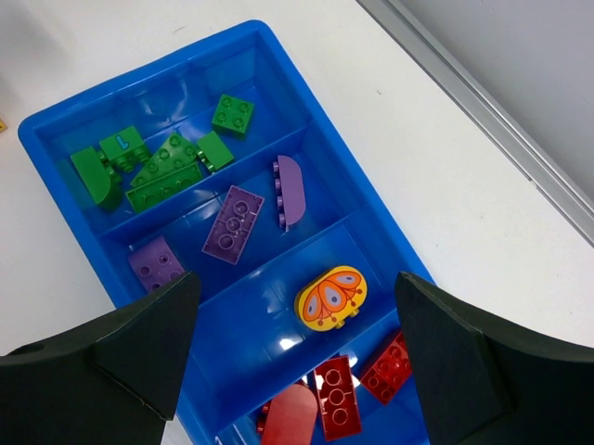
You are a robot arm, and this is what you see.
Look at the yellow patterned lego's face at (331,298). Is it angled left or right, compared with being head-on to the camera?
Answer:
right
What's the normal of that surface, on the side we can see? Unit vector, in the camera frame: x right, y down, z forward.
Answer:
x=0.12, y=-0.18, z=-0.98
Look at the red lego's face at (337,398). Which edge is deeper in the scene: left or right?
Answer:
right
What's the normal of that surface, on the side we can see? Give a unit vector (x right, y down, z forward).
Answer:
x=0.11, y=-0.24, z=-0.97
